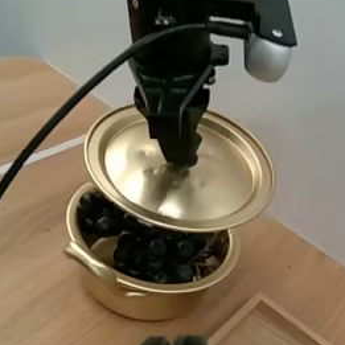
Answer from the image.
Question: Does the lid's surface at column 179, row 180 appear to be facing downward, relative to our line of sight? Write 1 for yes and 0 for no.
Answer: 0

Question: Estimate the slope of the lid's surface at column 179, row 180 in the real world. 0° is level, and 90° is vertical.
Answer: 14 degrees.

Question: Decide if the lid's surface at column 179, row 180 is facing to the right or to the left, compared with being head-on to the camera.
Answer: To the right.

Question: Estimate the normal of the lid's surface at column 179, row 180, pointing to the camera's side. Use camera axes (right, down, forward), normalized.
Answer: (0.25, -0.63, -0.74)

